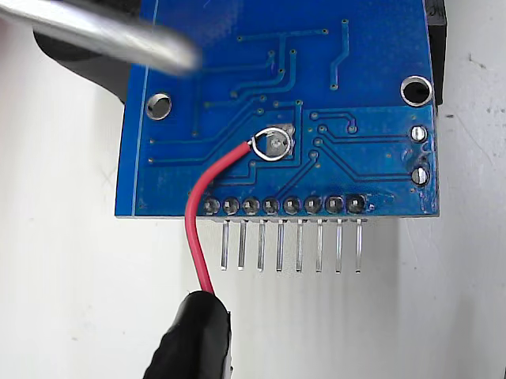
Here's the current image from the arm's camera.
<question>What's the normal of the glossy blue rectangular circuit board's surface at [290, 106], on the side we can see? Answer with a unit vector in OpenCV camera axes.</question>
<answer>[-0.25, -0.22, -0.94]</answer>
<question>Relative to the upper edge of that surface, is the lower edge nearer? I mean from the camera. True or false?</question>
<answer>true</answer>
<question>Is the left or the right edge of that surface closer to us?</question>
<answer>right</answer>
